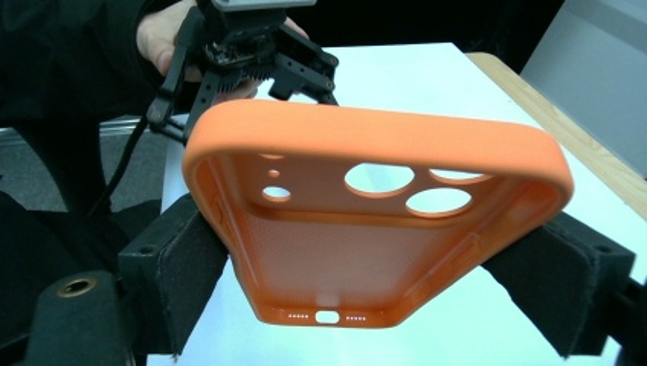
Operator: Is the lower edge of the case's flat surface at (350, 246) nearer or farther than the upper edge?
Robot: farther
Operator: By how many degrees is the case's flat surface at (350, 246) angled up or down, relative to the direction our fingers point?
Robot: 36 degrees down
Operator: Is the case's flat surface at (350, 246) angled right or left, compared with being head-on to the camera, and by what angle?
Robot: 0 degrees
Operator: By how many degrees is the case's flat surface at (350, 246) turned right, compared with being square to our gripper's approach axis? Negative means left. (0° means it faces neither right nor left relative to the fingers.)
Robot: -3
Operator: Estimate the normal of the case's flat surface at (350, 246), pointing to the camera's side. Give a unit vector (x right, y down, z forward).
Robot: (-0.04, 0.81, -0.58)
